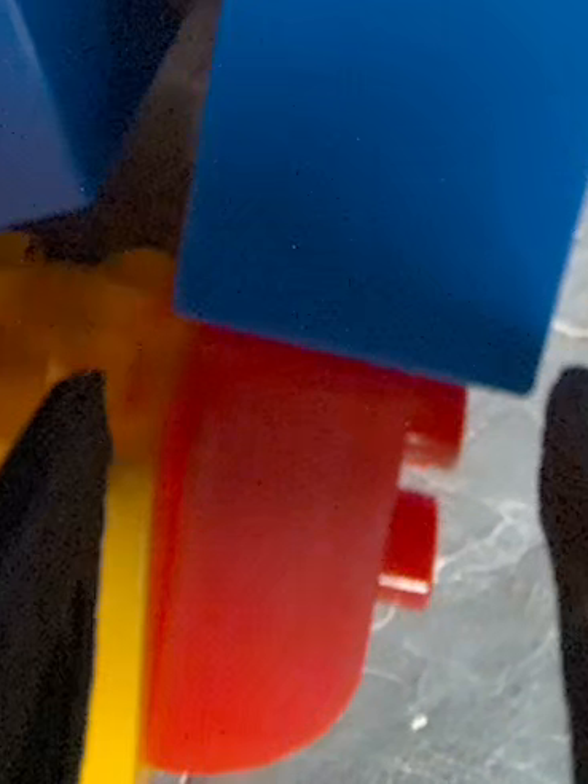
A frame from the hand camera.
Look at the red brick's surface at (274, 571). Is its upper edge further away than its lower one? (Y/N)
N

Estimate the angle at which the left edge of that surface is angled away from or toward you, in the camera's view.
9° away from me

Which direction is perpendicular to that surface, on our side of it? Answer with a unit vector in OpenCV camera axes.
[-0.10, 0.59, -0.80]

